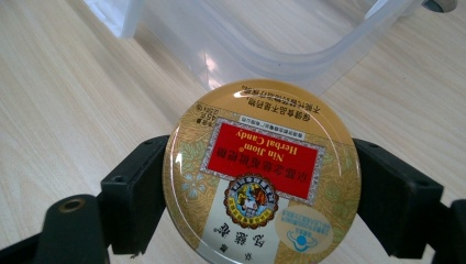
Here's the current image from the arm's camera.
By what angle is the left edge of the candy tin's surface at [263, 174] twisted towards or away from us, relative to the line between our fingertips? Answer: away from us by 1°
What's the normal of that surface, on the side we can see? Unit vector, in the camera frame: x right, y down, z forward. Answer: x=-0.01, y=-0.20, z=-0.98
